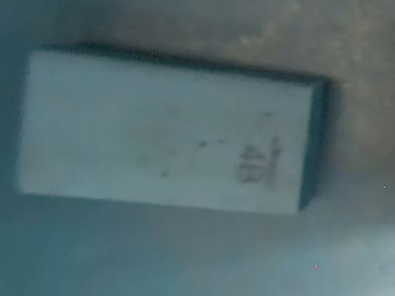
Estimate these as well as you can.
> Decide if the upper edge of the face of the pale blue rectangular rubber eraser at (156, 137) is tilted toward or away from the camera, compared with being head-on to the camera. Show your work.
Normal (right, down, forward): (-0.44, 0.22, -0.87)
Result: toward the camera
